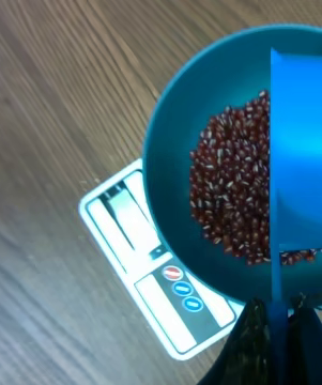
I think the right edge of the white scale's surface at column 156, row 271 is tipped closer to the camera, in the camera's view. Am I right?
Yes

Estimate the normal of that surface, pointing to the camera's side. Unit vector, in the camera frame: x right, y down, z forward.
(-0.37, -0.03, -0.93)

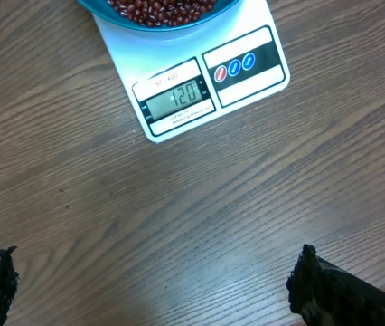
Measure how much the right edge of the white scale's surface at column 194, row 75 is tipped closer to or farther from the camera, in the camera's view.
6 degrees farther from the camera

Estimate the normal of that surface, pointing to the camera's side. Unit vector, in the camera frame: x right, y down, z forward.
(0.10, 0.22, -0.97)

